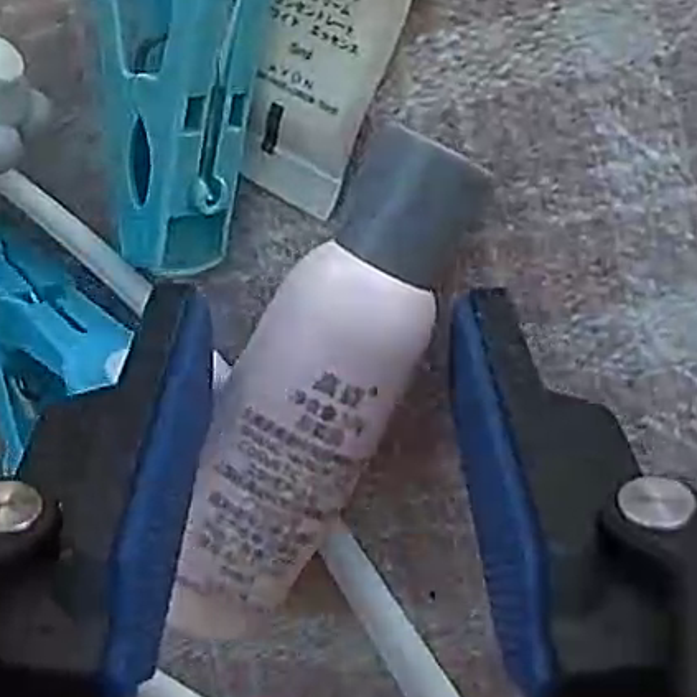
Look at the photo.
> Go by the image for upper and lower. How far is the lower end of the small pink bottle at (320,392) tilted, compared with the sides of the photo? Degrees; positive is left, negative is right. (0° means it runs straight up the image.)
26
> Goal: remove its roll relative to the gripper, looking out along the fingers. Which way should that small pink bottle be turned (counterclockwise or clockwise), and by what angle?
Turn it counterclockwise by 26 degrees
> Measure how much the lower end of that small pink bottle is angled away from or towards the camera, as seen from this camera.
Away by 12 degrees
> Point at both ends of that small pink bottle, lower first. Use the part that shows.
(198,638) and (436,141)
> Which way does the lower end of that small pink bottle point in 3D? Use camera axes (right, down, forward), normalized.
x=-0.42, y=0.90, z=0.14
